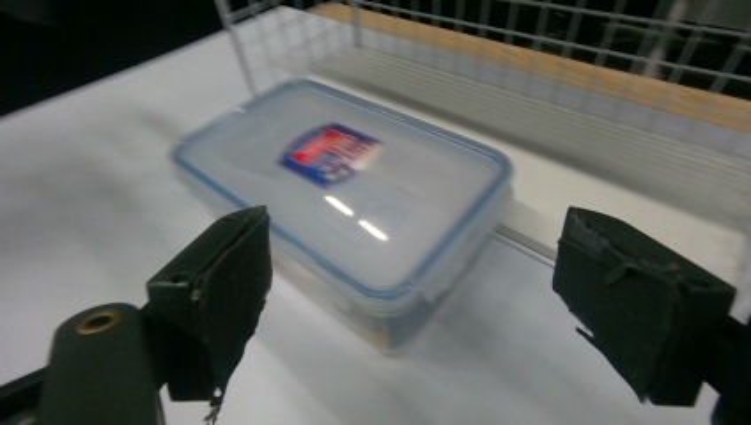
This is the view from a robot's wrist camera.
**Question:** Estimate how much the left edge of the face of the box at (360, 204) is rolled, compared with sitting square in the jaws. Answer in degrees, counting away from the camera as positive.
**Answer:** 5

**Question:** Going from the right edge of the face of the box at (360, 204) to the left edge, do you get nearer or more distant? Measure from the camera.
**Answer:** More distant.

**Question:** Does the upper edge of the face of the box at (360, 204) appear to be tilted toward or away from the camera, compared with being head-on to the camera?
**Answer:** Away.

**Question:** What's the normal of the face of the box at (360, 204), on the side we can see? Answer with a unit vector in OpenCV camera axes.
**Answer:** [-0.08, -0.67, -0.73]

